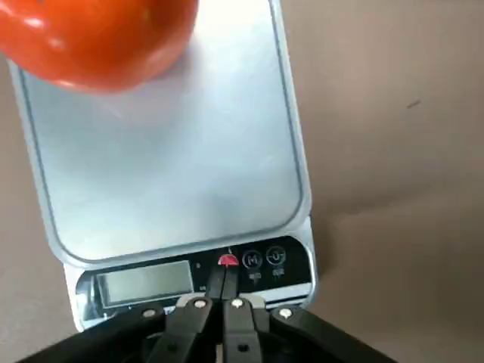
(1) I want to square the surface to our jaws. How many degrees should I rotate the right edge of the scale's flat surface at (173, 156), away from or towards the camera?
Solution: Turn it towards the camera by 5 degrees.
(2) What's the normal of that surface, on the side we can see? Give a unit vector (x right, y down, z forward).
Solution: x=0.06, y=0.03, z=-1.00
